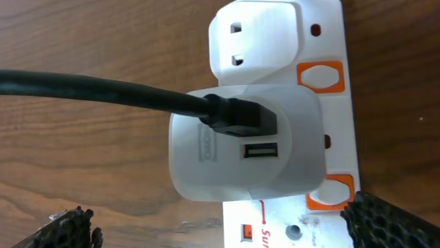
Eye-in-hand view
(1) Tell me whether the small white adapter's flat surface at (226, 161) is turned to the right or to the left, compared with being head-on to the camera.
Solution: to the left
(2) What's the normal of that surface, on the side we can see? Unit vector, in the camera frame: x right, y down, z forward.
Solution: [-0.41, -0.11, -0.91]
